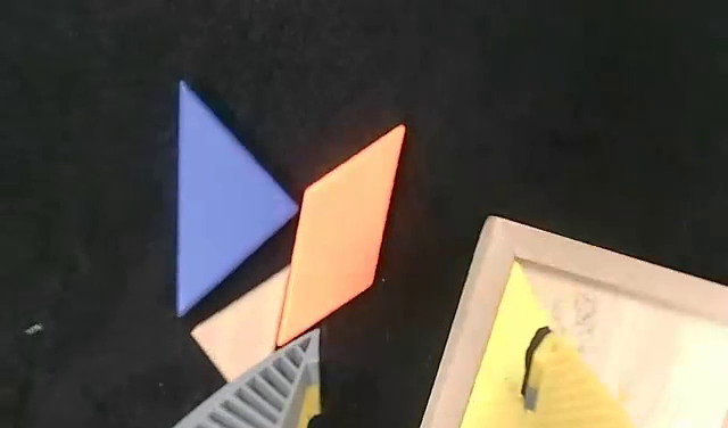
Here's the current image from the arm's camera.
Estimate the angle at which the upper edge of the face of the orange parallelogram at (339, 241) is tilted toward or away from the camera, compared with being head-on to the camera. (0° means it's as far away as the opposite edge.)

8 degrees toward.

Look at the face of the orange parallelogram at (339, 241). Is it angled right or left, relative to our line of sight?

Right.

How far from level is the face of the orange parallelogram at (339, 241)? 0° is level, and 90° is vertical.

5 degrees.

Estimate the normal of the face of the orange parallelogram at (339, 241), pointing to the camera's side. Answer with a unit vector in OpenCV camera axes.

x=0.21, y=0.08, z=-0.97

